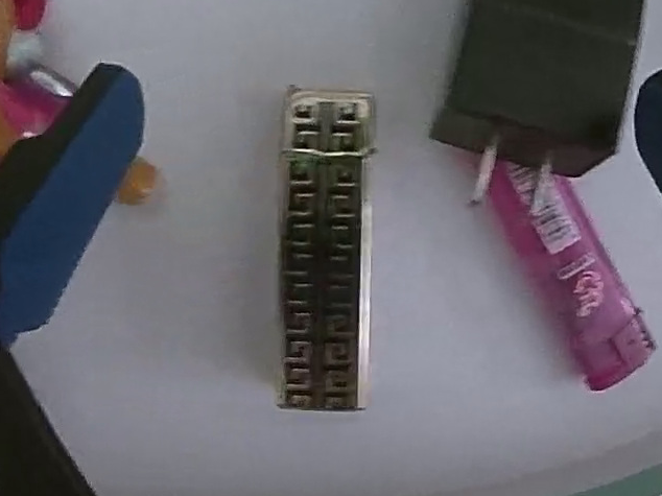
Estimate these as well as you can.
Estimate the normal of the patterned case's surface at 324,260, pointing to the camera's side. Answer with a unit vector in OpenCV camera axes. (-0.07, 0.14, -0.99)
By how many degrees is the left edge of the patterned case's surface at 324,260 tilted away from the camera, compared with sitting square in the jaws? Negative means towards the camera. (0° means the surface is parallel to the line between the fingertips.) 0
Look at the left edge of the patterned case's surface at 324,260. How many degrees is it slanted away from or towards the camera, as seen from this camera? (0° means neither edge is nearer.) 5° away from the camera
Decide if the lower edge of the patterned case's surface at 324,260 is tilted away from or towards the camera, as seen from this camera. away from the camera
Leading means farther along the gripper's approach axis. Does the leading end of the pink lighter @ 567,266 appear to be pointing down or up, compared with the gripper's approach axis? up
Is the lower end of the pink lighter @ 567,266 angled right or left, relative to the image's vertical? right
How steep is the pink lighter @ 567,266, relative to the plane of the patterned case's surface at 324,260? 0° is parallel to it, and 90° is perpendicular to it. 0°
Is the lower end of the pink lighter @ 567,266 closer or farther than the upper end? farther
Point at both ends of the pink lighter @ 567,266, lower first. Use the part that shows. 634,374 and 500,154
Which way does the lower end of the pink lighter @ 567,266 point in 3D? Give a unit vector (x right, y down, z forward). (0.47, 0.88, 0.09)
